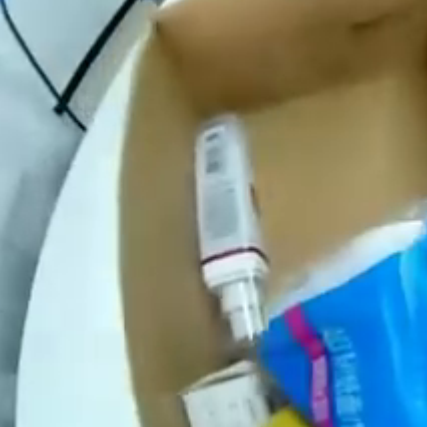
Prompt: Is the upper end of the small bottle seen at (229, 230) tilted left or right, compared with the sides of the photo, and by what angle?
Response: 8 degrees left

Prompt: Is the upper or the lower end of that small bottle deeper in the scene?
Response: upper

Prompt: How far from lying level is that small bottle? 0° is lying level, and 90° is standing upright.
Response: 3 degrees

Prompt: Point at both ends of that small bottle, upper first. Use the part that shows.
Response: (219, 117) and (250, 341)

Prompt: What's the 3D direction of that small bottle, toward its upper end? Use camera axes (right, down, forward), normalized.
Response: (-0.10, -0.88, 0.46)

